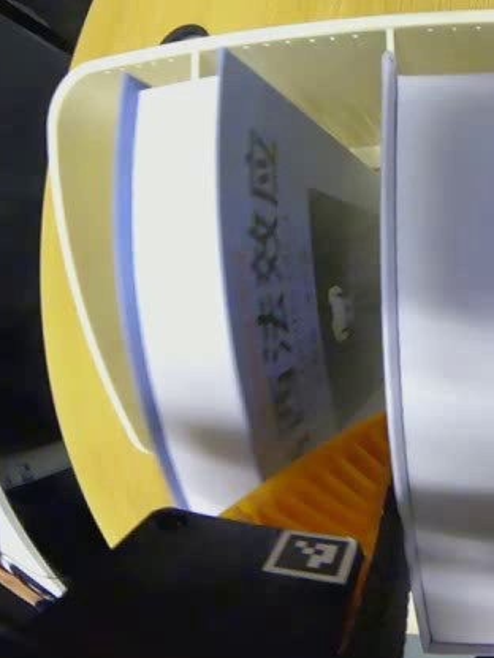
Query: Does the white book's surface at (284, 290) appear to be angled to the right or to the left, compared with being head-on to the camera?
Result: right
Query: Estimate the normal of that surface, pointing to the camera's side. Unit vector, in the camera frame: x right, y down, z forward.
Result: x=0.86, y=-0.01, z=-0.51
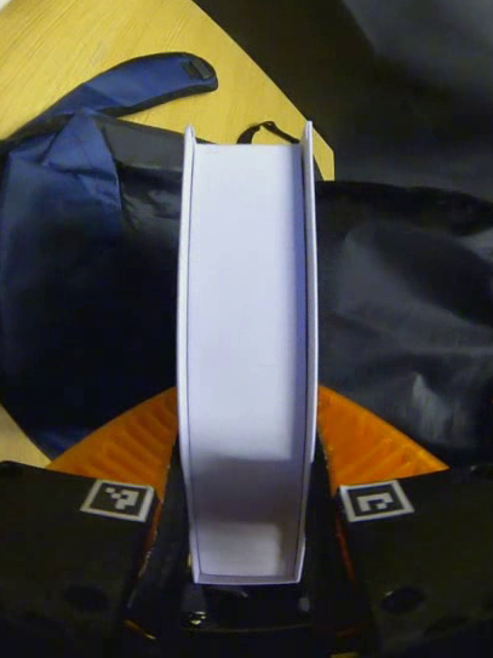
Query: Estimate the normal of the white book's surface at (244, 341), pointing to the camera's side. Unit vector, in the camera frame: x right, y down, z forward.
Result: x=0.02, y=0.07, z=-1.00
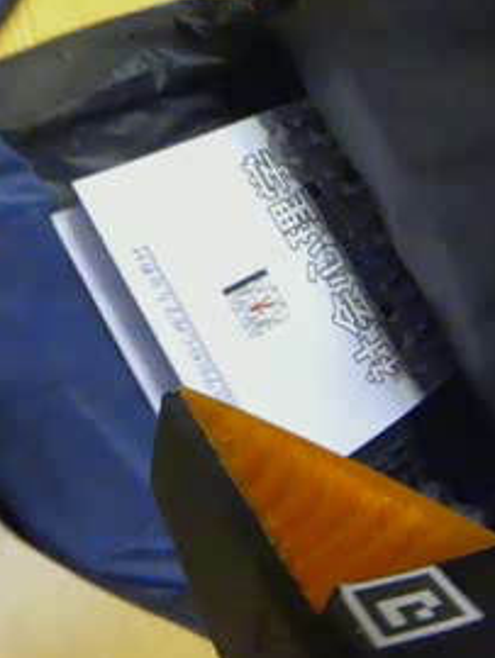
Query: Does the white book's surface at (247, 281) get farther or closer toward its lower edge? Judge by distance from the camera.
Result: closer
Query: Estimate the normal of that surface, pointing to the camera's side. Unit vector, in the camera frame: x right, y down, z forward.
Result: x=0.48, y=-0.13, z=-0.87
